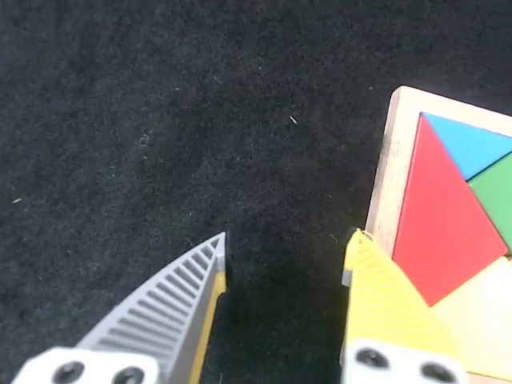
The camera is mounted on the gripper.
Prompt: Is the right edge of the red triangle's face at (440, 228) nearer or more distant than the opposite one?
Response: more distant

